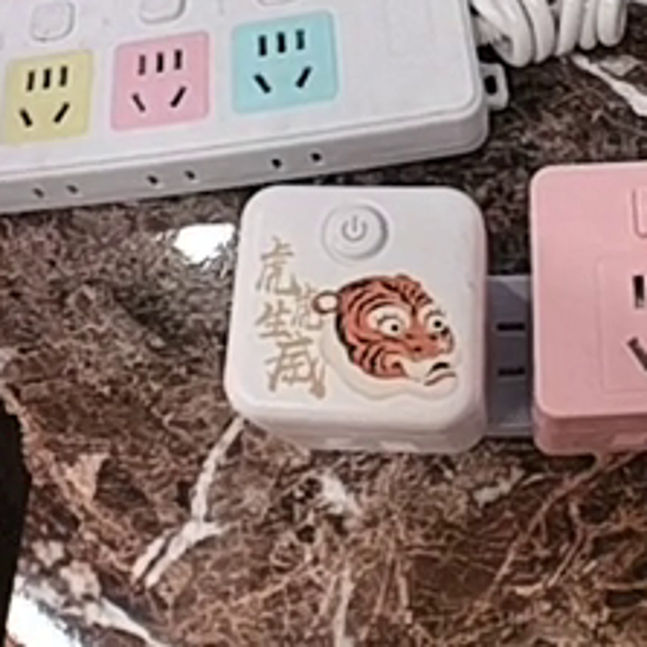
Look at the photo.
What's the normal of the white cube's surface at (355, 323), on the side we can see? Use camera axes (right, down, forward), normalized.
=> (-0.18, -0.25, -0.95)
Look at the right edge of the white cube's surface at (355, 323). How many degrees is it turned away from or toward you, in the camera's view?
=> 9 deg toward
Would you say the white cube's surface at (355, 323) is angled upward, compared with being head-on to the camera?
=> yes
